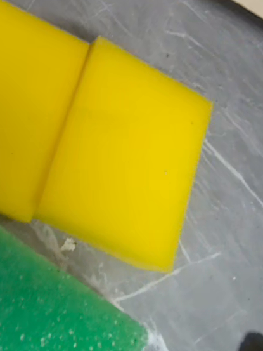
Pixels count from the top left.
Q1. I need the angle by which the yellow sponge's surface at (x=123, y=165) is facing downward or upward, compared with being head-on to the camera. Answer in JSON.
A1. {"direction": "up", "degrees": 6}

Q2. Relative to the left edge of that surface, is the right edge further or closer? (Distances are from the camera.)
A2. further

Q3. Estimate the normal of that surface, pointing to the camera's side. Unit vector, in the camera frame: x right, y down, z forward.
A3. x=0.47, y=-0.08, z=-0.88

